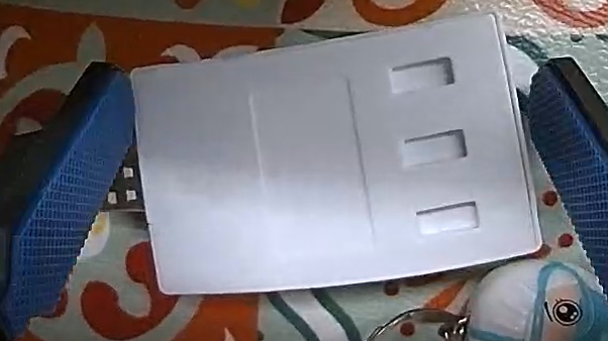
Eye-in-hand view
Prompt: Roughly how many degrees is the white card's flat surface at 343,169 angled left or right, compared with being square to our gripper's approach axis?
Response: 10 degrees left.

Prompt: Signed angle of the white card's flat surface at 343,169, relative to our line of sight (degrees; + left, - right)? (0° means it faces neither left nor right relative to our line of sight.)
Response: 7

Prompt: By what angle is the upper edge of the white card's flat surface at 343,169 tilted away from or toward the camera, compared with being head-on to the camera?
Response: 5 degrees toward.

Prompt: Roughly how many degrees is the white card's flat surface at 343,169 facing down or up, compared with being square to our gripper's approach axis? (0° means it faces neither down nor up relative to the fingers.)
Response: 34 degrees up.

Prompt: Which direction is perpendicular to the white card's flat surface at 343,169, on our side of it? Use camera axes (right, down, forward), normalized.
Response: (-0.18, 0.09, -0.98)

